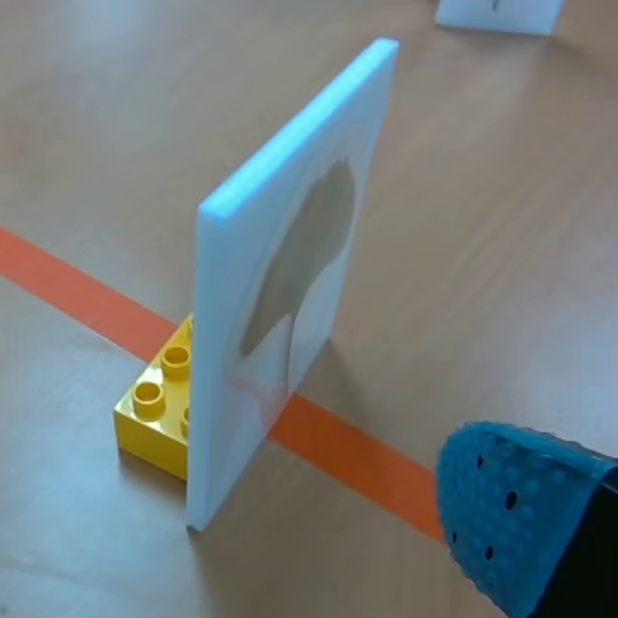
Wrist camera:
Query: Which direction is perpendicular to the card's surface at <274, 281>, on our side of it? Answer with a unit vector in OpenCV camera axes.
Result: [0.90, 0.36, -0.23]
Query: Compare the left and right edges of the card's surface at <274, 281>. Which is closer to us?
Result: Left.
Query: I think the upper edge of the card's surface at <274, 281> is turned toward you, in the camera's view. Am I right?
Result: Yep.
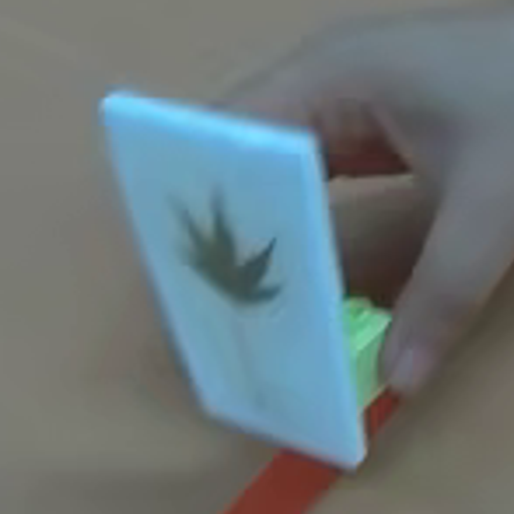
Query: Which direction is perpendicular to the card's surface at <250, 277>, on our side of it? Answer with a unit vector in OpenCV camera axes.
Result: [-0.58, 0.53, -0.62]
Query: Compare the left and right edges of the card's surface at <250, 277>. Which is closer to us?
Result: Right.
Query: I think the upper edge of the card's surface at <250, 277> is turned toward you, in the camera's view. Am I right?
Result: Yep.
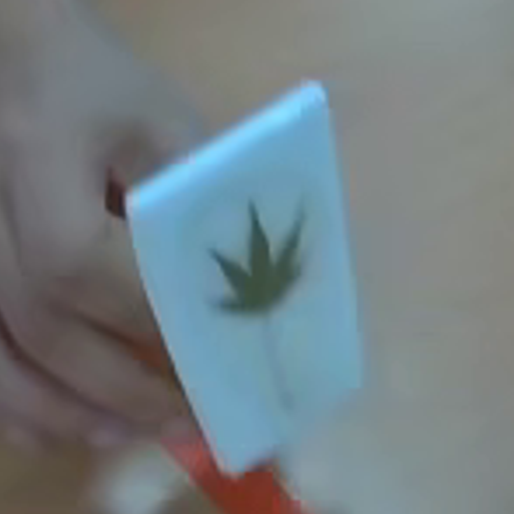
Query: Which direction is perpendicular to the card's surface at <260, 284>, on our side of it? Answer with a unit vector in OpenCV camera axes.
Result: [0.65, 0.42, -0.64]
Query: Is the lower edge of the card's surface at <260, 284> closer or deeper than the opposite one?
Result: Deeper.
